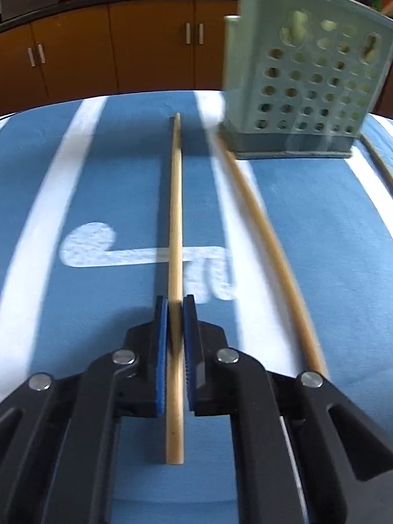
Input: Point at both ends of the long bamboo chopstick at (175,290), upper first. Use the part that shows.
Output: (176,113) and (174,465)
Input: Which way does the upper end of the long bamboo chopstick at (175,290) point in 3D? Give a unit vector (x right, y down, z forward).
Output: x=-0.04, y=-0.85, z=0.53
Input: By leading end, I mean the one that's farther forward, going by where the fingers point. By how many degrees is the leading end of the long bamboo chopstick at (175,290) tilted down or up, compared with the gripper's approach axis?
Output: Up by 38°
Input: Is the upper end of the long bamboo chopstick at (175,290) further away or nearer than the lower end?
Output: Further away
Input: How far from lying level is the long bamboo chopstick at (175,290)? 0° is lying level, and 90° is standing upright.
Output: 0°
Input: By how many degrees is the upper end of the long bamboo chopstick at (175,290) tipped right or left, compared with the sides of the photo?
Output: 0°
